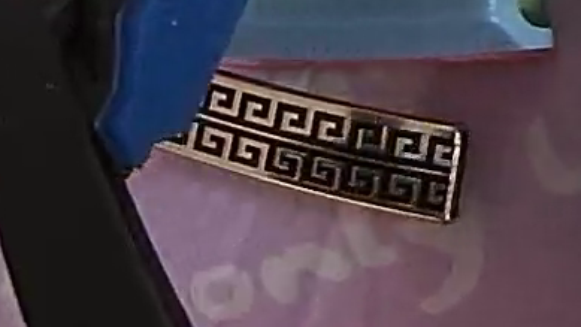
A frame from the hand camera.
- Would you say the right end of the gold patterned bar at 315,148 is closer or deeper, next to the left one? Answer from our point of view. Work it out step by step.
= Ends: right 462,180; left 171,105
Axis, left to right (right, down, forward): x=0.94, y=0.23, z=-0.26
Result: Closer.
